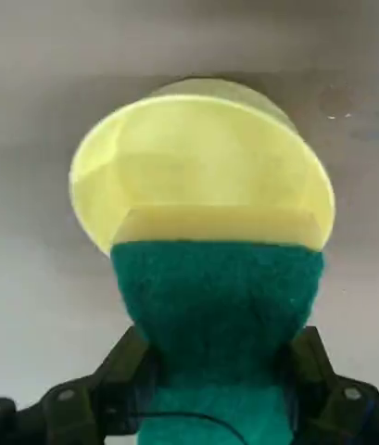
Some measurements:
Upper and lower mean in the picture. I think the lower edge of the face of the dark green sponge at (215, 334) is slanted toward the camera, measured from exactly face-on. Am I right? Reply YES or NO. NO
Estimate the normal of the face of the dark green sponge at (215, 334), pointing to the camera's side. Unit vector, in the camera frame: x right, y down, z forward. x=-0.14, y=0.37, z=-0.92
